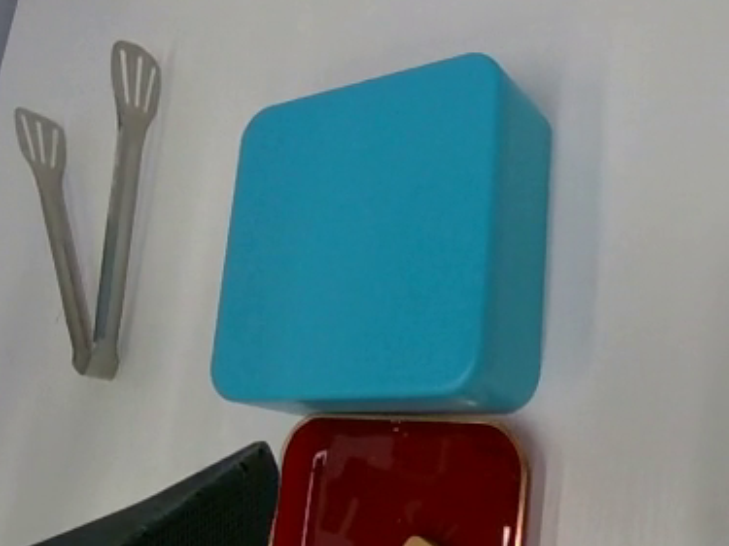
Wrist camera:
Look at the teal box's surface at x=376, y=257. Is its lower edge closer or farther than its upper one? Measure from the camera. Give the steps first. Normal (right, down, forward): (-0.61, -0.30, -0.73)
Result: Closer
